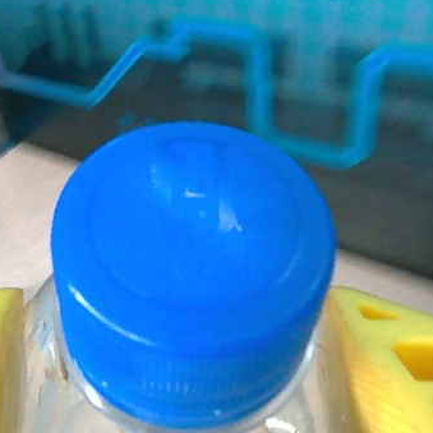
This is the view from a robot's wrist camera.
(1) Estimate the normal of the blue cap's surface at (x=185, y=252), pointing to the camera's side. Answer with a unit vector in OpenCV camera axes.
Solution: (0.04, -0.62, -0.79)
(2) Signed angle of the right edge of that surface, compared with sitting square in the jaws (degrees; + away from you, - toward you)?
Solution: -1
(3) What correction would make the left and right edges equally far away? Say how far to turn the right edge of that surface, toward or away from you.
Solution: 0°
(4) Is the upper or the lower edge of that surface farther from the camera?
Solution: The upper edge
